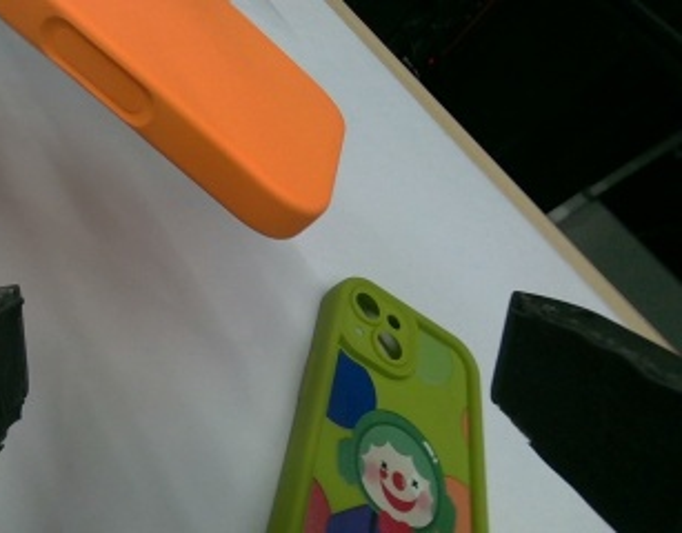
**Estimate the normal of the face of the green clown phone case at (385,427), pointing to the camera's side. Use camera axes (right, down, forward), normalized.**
x=0.59, y=-0.53, z=-0.62

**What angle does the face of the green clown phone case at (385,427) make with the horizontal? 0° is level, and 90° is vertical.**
1°

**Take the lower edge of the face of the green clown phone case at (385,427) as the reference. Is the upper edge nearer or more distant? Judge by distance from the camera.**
more distant

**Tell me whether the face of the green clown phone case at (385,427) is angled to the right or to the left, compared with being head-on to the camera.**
right

